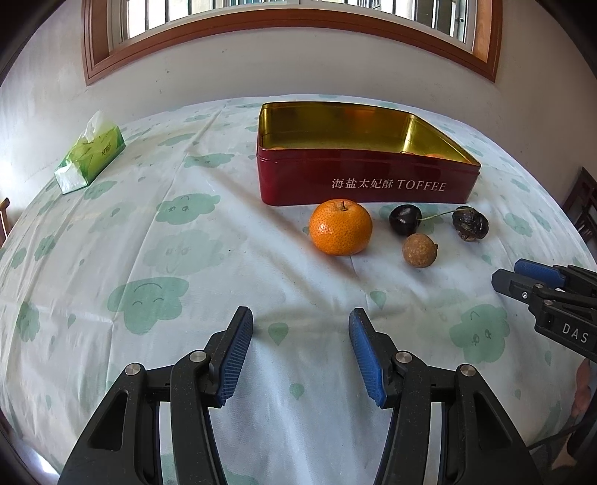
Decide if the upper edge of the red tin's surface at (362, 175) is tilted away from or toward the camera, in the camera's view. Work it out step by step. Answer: Normal (right, down, forward): [0.11, 0.71, -0.69]
Result: Toward.
